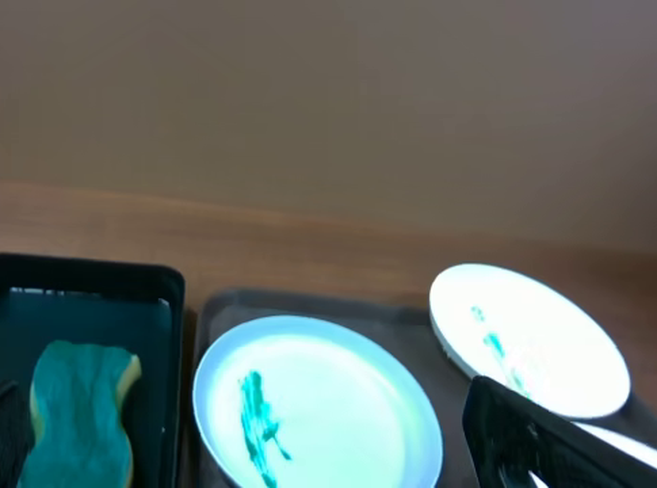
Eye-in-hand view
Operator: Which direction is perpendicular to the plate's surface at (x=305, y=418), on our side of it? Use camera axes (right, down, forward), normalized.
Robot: x=0.25, y=-0.83, z=-0.50
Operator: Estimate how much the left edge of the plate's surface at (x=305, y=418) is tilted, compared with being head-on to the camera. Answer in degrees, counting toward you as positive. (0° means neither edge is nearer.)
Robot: 17
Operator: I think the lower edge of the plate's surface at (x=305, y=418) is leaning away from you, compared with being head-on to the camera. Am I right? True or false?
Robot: false
